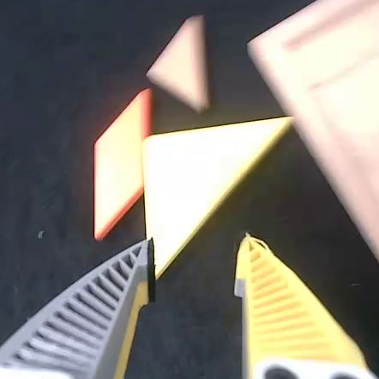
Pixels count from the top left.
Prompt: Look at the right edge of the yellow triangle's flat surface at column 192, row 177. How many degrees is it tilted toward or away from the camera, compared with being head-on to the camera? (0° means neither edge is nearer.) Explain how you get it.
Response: Normal (right, down, forward): x=-0.22, y=-0.16, z=-0.96
Result: Toward by 13°

